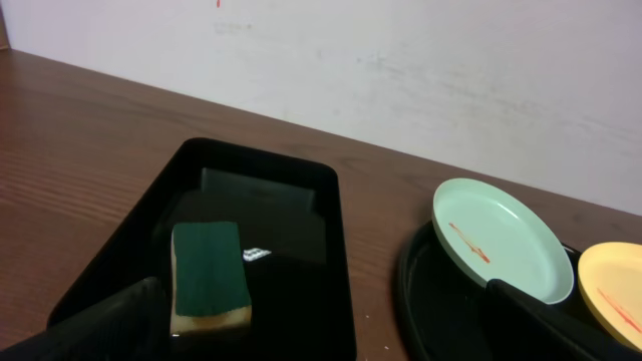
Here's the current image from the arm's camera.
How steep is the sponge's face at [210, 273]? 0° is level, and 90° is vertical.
7 degrees
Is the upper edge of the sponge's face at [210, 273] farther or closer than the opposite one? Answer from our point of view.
farther
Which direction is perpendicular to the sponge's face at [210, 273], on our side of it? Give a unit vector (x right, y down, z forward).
[0.21, -0.77, -0.60]
